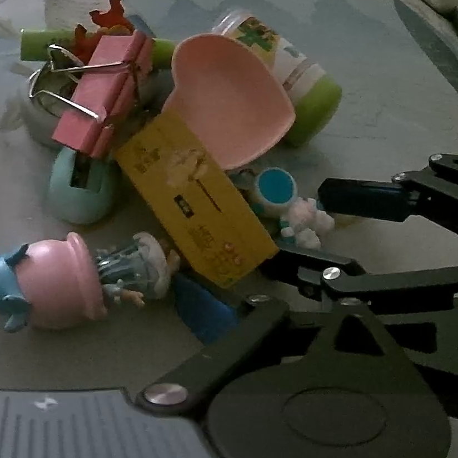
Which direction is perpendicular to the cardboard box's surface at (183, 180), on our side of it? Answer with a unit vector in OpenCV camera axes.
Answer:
x=0.21, y=-0.10, z=-0.97
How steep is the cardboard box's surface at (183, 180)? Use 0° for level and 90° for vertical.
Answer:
23°
